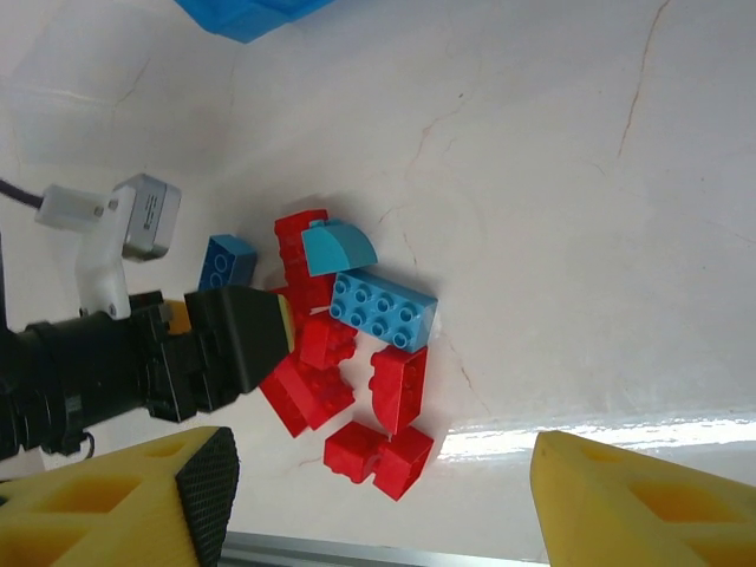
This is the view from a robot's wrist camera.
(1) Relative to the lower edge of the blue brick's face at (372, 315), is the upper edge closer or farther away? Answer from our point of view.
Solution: Closer.
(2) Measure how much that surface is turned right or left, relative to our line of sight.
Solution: Left by 32 degrees.
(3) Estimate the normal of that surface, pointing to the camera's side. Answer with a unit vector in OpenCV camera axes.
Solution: (-0.51, 0.12, -0.85)
